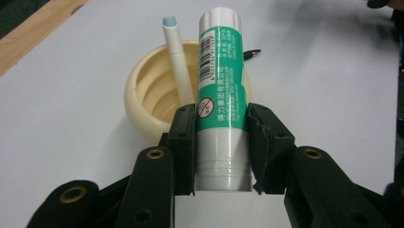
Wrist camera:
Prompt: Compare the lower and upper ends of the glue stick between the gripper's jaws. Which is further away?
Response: Upper.

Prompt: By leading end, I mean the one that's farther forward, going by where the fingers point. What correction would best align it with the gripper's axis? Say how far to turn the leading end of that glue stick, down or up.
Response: Turn it down by 53°.

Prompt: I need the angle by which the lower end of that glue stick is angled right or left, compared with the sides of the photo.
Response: Right by 1°.

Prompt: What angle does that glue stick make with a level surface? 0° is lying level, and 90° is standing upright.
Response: 8°.

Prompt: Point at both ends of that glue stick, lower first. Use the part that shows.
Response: 224,190 and 220,7

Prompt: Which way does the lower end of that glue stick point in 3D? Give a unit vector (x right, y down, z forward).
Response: [-0.01, 0.94, -0.33]

